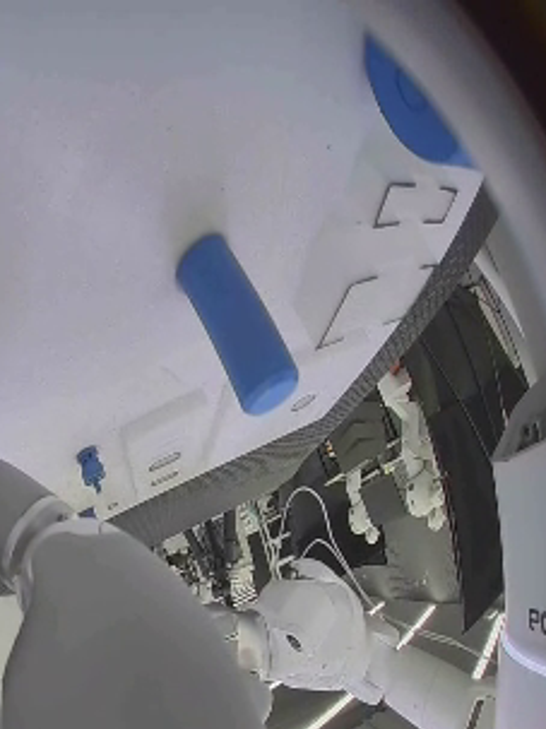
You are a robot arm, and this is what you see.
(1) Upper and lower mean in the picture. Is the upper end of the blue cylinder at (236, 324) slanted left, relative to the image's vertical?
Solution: Yes.
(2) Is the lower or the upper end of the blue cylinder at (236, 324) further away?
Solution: The upper end.
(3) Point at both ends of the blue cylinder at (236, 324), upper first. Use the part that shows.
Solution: (192, 244) and (273, 408)
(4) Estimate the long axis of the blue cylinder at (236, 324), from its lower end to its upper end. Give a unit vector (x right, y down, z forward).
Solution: [-0.45, -0.83, 0.33]
